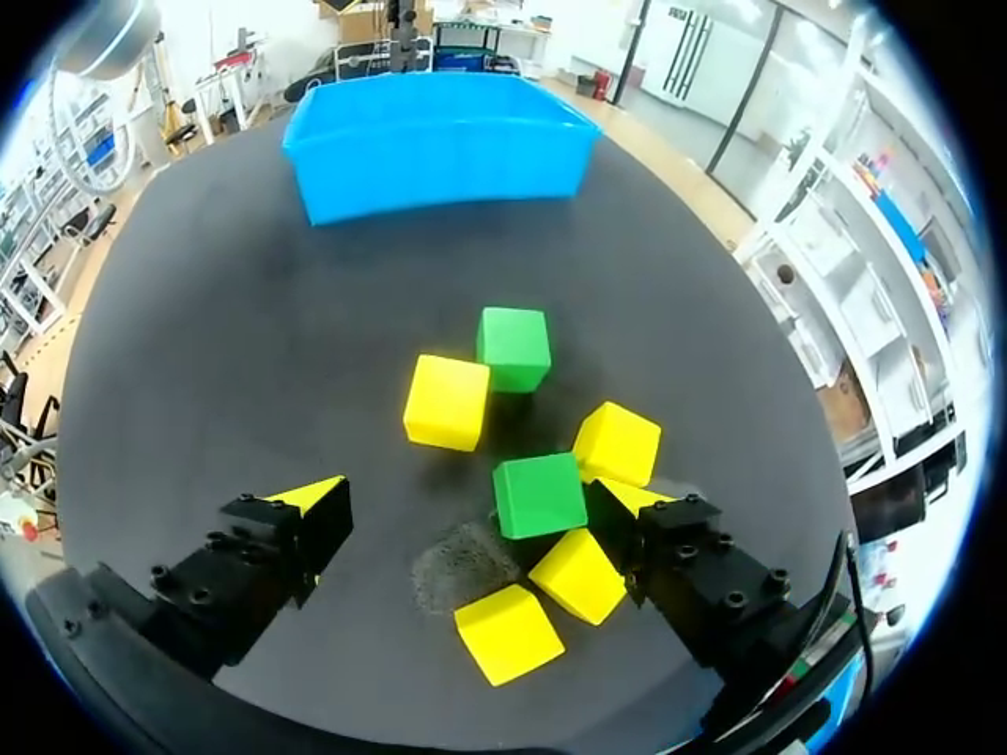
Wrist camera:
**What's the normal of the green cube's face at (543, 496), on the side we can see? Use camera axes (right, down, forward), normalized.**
[0.11, -0.40, -0.91]

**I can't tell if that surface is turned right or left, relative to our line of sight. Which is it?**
right

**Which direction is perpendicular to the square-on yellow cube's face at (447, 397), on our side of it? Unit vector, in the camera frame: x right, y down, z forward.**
[0.15, -0.39, -0.91]

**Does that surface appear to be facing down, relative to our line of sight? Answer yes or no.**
no

